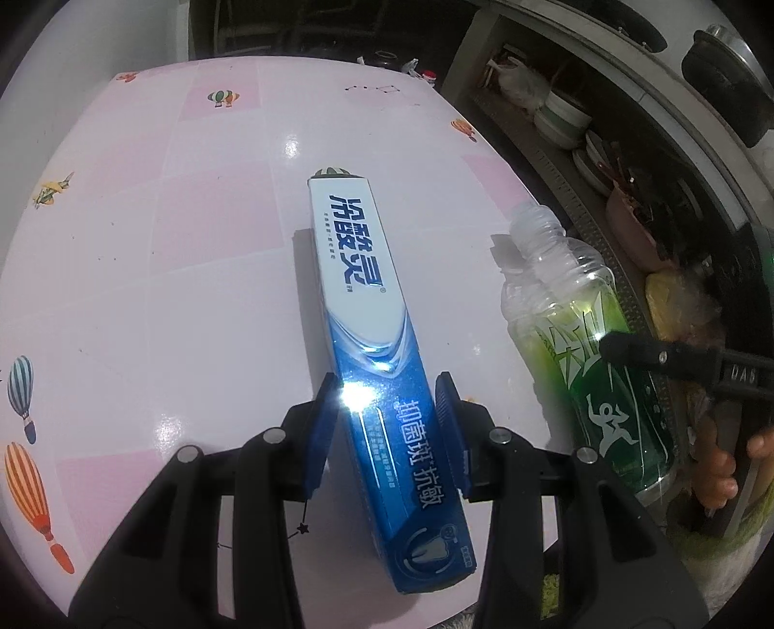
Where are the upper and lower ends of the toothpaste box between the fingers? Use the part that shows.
[336, 167] and [436, 589]
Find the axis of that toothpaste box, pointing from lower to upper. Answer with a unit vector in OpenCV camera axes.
x=-0.23, y=-0.90, z=0.38
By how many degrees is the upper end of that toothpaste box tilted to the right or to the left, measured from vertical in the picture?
13 degrees left
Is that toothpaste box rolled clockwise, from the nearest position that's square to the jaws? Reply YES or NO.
NO
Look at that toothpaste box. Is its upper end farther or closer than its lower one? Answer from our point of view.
farther
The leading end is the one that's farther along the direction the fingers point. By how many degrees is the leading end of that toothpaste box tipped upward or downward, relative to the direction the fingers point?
50 degrees up
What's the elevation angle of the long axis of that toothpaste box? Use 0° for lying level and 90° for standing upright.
1 degree
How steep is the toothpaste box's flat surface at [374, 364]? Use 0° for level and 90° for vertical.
4 degrees
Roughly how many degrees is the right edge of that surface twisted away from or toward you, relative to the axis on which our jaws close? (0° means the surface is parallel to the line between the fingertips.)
11 degrees away
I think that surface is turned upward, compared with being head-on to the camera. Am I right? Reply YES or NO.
YES
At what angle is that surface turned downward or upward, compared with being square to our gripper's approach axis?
43 degrees up
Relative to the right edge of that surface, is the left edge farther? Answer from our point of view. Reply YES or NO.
NO
